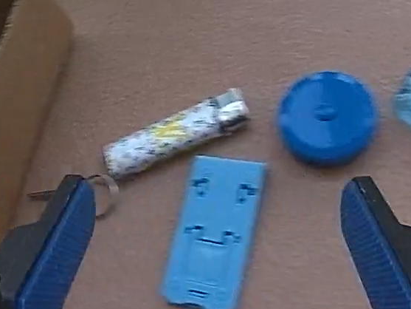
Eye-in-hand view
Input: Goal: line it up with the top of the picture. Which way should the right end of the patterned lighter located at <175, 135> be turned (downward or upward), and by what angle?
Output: turn it 24 degrees down
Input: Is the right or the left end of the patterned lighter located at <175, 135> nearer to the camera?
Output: right
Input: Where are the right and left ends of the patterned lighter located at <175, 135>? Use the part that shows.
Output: <246, 102> and <104, 166>
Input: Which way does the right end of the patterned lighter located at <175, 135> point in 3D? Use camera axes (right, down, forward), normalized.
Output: [0.91, -0.41, -0.11]
